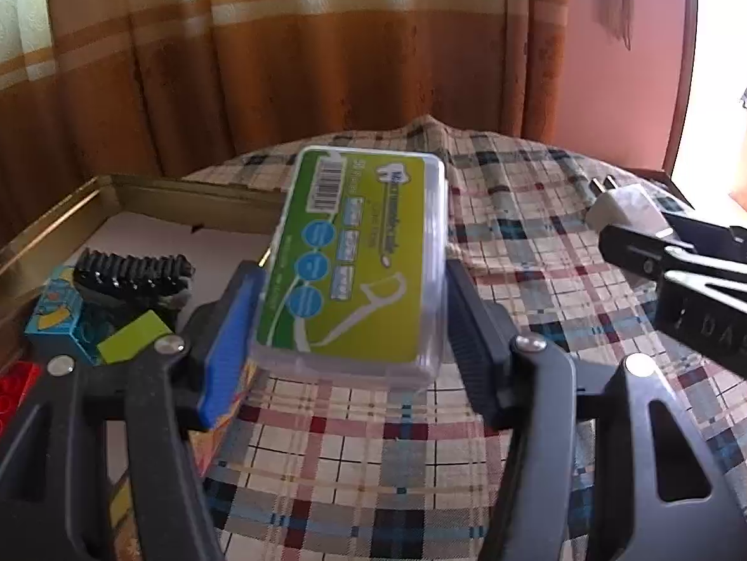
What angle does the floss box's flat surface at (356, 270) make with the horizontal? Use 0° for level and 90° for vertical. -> 21 degrees
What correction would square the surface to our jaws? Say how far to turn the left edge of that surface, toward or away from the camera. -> turn it toward the camera by 4 degrees
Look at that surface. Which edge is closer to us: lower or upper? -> lower
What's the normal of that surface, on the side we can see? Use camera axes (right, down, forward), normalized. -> [0.00, -0.40, -0.92]
